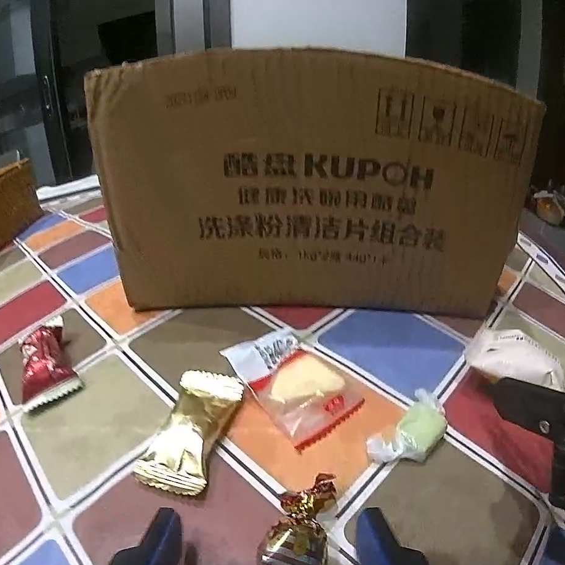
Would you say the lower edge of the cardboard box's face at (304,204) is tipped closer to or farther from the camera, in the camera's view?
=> Farther from the camera.
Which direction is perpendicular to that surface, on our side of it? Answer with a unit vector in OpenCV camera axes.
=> (0.00, 0.53, -0.85)
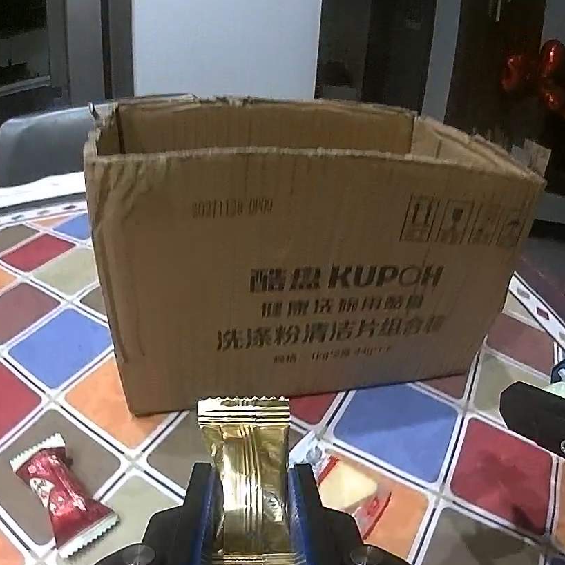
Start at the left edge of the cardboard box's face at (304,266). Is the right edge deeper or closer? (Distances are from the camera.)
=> Deeper.
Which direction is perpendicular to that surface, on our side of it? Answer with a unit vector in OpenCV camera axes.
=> (0.24, 0.56, -0.79)
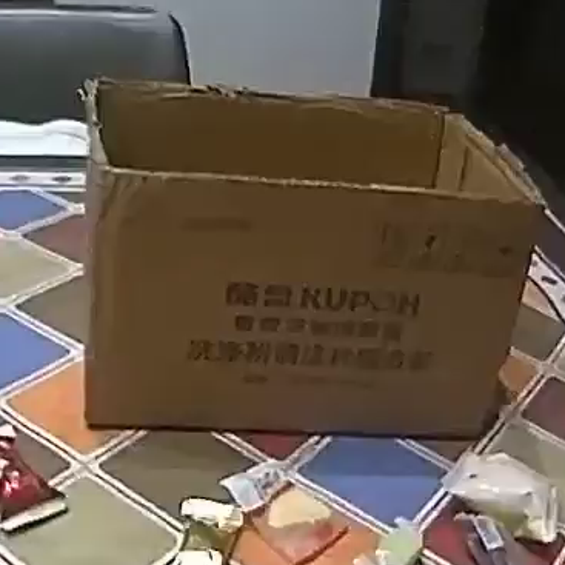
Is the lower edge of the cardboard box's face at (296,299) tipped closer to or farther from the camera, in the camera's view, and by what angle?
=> 32° farther from the camera.
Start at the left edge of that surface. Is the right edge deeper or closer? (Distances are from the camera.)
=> Deeper.
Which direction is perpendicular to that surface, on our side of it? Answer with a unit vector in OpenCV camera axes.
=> (0.16, 0.50, -0.85)
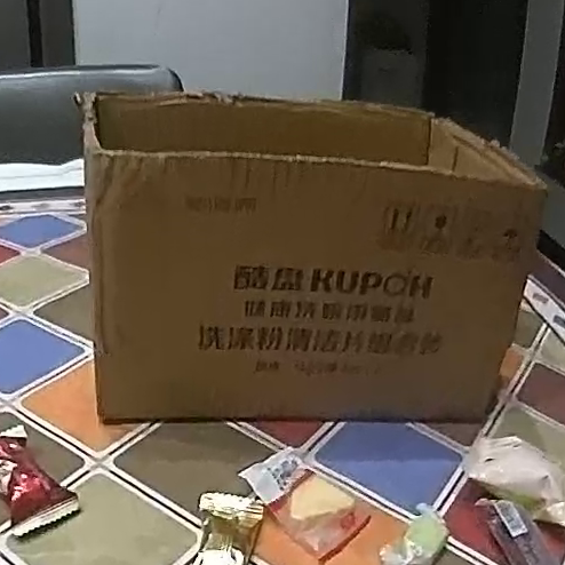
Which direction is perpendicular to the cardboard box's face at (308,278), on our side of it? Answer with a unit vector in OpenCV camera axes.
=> (0.20, 0.47, -0.86)
